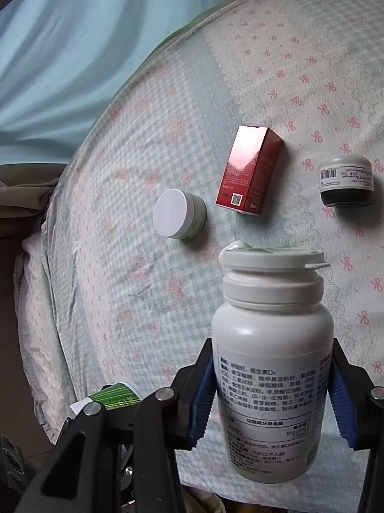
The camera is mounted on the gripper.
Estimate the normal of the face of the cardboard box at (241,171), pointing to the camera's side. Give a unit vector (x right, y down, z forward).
[-0.68, 0.06, -0.73]

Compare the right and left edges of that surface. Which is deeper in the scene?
left

